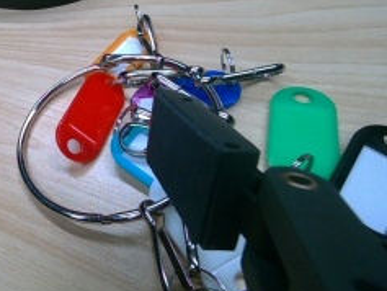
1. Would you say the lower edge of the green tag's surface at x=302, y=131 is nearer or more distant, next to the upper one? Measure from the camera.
Nearer
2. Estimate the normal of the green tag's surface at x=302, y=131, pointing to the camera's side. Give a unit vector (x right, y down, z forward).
(0.03, -0.60, -0.80)
